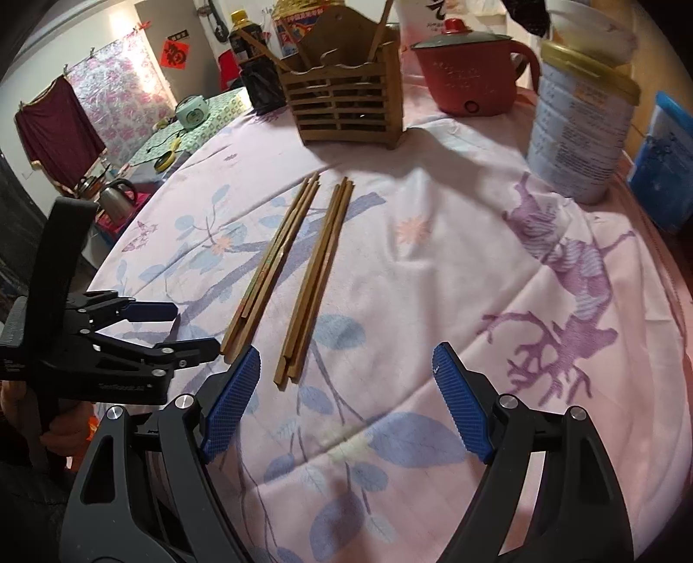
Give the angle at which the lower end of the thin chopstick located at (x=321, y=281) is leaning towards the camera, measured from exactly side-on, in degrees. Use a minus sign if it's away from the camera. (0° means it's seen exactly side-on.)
33
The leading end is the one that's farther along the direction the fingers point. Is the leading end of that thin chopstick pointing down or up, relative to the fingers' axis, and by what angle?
Up by 44 degrees.
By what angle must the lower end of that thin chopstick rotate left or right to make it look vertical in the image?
Turn it right by 16 degrees.
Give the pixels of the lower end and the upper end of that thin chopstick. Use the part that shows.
(x=294, y=380) and (x=352, y=181)
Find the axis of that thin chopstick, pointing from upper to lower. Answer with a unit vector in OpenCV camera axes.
(-0.20, 0.85, -0.49)
